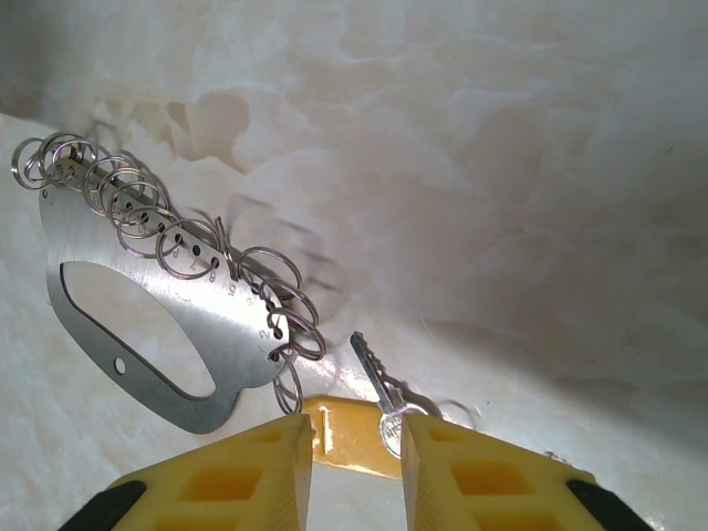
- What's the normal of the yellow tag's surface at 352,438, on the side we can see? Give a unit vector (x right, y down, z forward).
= (-0.42, 0.04, -0.90)
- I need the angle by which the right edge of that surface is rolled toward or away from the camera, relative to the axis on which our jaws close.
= 25 deg toward.
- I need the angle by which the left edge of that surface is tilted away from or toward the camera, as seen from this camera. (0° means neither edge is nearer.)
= 27 deg away.
